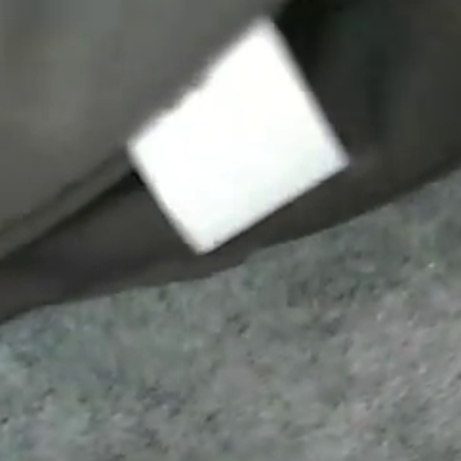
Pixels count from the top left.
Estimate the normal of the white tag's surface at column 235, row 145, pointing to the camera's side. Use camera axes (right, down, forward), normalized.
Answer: x=-0.02, y=0.20, z=-0.98
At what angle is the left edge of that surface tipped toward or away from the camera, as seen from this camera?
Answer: 1 degree away
